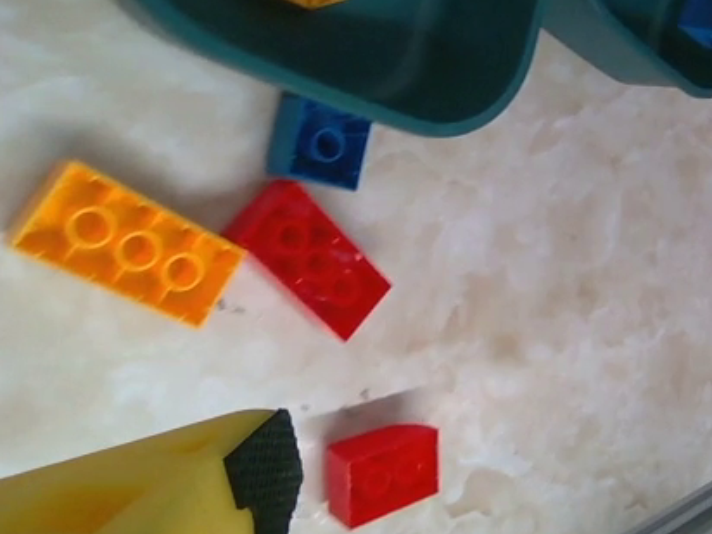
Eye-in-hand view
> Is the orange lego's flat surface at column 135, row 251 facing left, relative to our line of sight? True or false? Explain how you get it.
Normal (right, down, forward): (0.47, 0.16, -0.87)
Result: false
